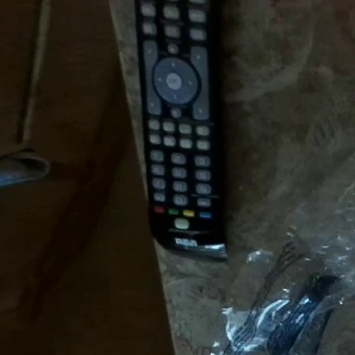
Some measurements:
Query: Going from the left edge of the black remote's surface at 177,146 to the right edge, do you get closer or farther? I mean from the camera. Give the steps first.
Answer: Normal (right, down, forward): [-0.48, 0.20, -0.85]
Result: Closer.
